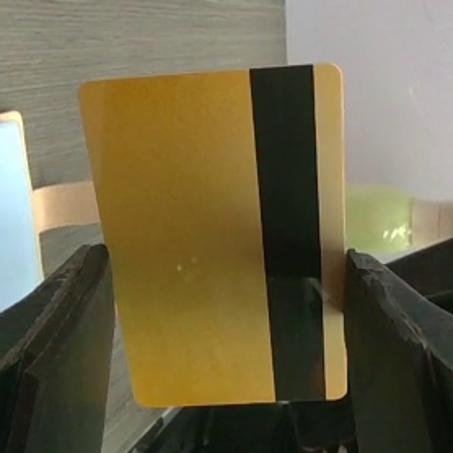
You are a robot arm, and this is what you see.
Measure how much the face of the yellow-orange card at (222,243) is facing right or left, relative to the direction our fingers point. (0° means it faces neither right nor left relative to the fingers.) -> 2 deg left.
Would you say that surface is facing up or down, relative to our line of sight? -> Down.
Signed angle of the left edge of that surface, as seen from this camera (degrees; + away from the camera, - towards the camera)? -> 3
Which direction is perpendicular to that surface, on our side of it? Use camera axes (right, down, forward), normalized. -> (-0.04, 0.43, -0.90)
